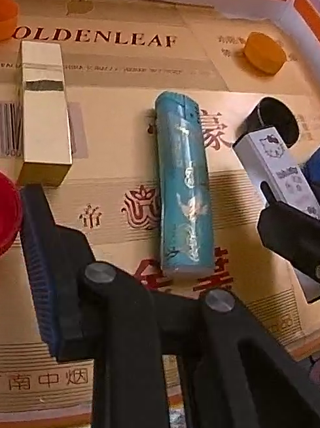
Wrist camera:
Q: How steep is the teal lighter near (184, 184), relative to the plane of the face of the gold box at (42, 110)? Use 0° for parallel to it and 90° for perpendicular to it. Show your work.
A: Ends: upper (170, 90); lower (190, 279)
Axis, lower to upper (right, down, forward): [-0.08, -0.93, 0.36]
Other normal: [0.43, -0.34, -0.84]
Result: 1°
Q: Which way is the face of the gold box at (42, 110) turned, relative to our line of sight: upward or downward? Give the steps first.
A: Normal (right, down, forward): [0.43, -0.34, -0.84]
Result: Up
